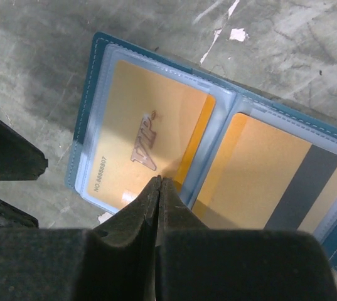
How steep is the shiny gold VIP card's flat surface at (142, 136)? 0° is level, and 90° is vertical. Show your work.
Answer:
Normal (right, down, forward): [-0.32, 0.30, -0.90]
Up: [-0.39, 0.25, -0.89]
Result: 5 deg
